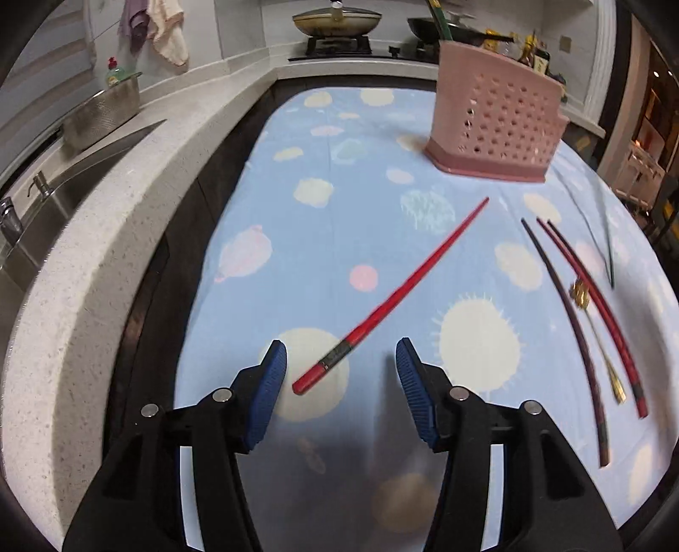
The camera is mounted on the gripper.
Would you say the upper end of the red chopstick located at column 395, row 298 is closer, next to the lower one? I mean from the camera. nope
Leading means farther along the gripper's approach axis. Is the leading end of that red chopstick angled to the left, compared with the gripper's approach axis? nope
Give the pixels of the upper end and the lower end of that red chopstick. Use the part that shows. column 488, row 197 and column 294, row 392
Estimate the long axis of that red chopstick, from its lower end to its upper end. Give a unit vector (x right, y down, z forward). x=0.71, y=-0.57, z=0.42
